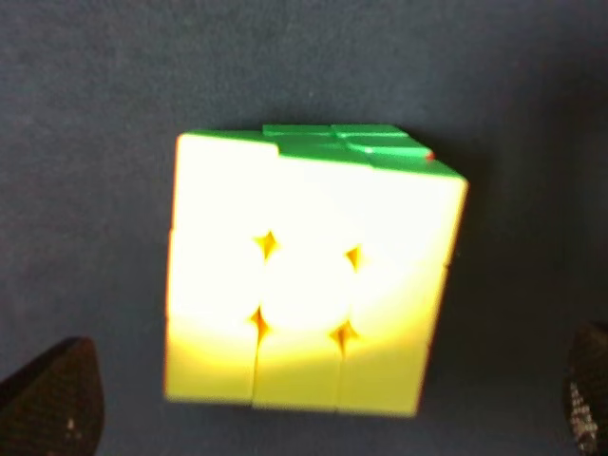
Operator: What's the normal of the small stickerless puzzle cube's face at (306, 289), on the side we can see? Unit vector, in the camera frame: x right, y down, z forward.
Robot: [0.06, 0.30, -0.95]
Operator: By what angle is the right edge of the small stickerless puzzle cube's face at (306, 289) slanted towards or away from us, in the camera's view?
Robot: 4° away from us
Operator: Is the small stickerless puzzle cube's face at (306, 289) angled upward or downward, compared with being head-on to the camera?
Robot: downward
